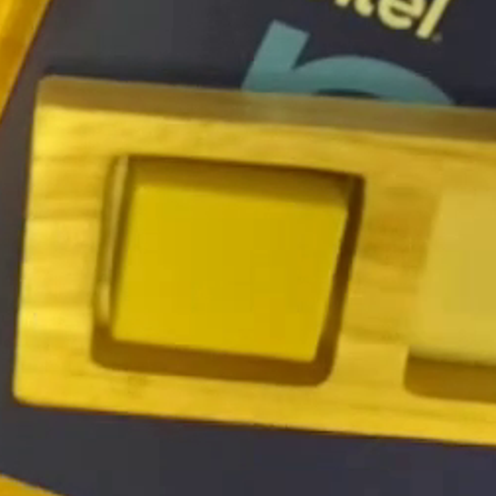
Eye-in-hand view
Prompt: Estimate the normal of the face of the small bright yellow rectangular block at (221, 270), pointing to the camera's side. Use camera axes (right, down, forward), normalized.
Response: x=0.06, y=0.54, z=-0.84

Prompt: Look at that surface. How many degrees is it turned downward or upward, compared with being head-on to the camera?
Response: Down by 34 deg.

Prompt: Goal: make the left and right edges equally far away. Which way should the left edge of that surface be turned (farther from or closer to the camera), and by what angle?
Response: Turn it farther from the camera by 3 deg.

